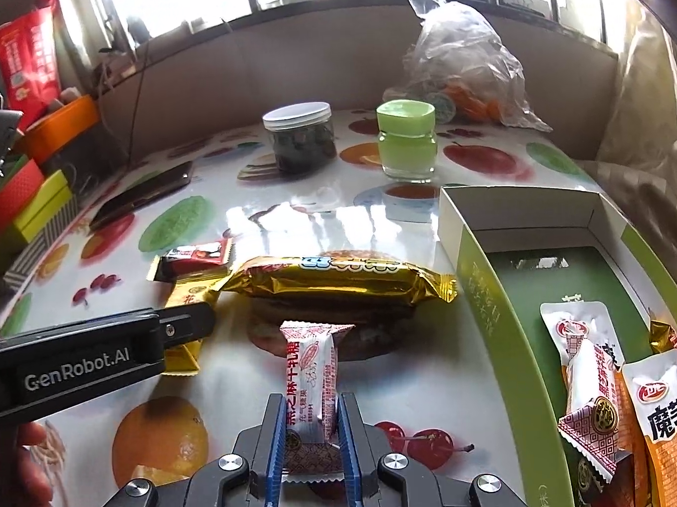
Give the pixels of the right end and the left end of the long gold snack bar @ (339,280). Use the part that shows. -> (456,290) and (221,274)
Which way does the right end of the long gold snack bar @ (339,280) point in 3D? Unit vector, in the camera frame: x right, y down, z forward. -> (0.97, 0.04, -0.23)
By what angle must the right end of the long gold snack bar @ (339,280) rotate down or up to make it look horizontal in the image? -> turn it 4 degrees up
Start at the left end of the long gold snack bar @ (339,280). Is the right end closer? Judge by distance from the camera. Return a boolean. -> true
